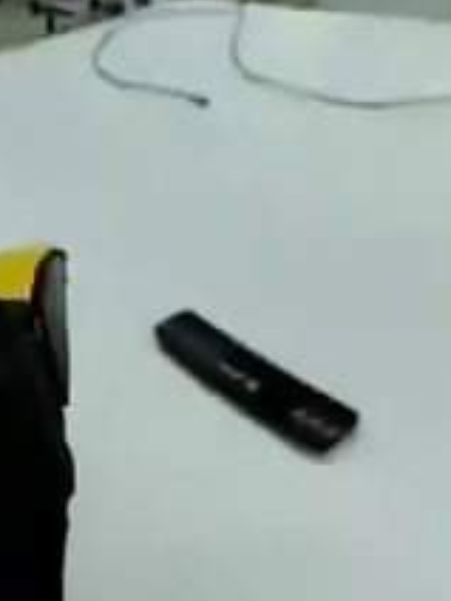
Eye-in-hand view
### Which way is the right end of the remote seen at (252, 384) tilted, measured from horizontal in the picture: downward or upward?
Downward

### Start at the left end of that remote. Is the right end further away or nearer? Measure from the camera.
Nearer

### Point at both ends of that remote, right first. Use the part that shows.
(346, 440) and (162, 320)

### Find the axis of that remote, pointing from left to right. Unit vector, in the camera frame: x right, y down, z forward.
[0.67, 0.44, -0.60]

